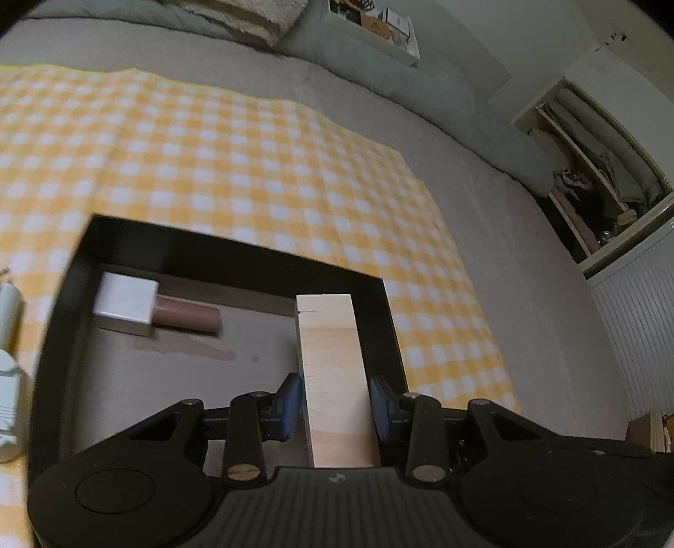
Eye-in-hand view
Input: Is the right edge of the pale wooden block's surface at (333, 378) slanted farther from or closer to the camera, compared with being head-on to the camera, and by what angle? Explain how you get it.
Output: Normal (right, down, forward): x=0.11, y=-0.62, z=-0.78
Result: Farther from the camera by 6°
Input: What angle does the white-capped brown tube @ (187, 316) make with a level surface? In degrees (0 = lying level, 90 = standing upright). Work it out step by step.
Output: Ends: right (221, 322); left (154, 310)
Axis, left to right (right, down, forward): x=0.84, y=0.23, z=0.49
Up: x=0.50, y=-0.54, z=-0.68
Result: 2°
